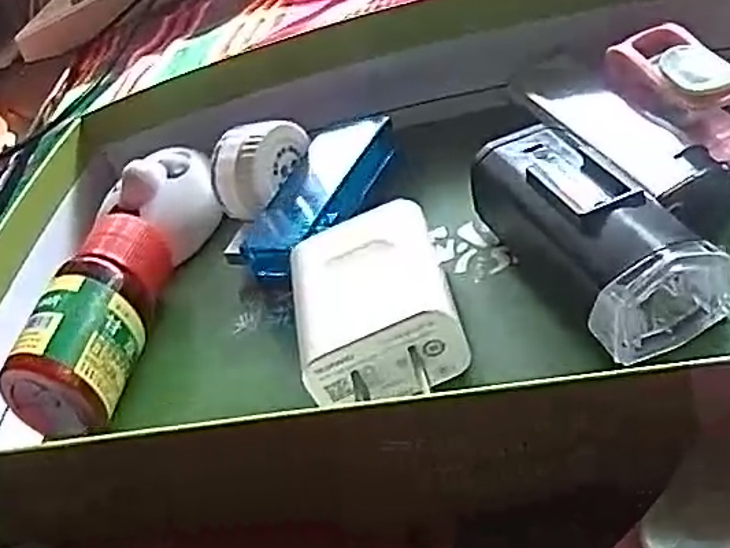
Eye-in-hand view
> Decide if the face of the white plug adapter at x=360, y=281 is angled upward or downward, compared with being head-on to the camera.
Up.
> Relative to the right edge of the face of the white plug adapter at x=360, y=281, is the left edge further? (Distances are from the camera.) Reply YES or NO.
YES
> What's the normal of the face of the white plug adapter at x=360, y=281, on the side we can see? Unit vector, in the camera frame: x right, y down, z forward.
(-0.37, -0.70, -0.61)
